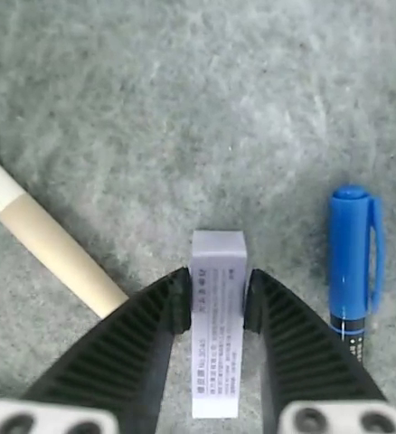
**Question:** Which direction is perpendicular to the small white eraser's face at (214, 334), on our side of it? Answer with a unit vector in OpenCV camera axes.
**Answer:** [-0.01, 0.37, -0.93]

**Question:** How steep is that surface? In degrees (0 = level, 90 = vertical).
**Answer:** 6 degrees

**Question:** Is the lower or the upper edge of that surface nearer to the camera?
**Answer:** upper

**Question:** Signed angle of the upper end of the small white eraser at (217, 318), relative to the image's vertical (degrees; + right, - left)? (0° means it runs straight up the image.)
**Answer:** 2

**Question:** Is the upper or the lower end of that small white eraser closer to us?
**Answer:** upper

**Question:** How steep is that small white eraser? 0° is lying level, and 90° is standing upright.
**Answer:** 5 degrees

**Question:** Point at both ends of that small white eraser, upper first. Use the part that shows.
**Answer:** (220, 230) and (214, 418)

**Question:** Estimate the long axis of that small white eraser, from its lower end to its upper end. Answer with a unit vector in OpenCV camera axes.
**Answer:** [0.01, -0.93, -0.37]

